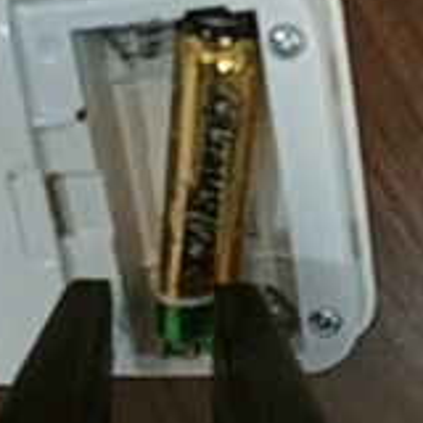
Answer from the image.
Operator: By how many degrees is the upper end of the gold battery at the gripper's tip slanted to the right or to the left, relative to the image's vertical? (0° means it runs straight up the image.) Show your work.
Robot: Ends: upper (227,12); lower (182,353)
Result: Right by 8°.
